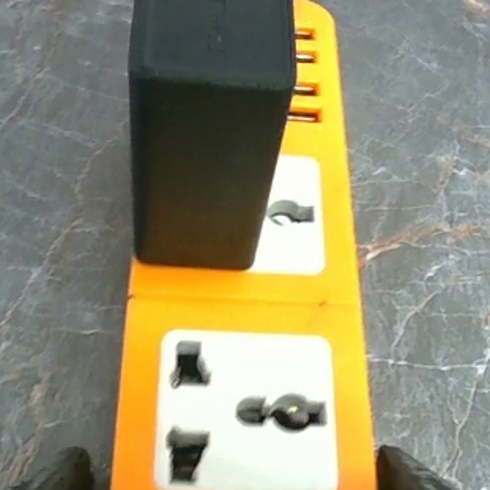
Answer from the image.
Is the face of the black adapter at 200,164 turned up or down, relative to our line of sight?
Down
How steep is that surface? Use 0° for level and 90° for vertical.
89 deg
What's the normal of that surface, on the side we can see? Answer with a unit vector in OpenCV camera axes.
[0.01, 0.77, -0.64]
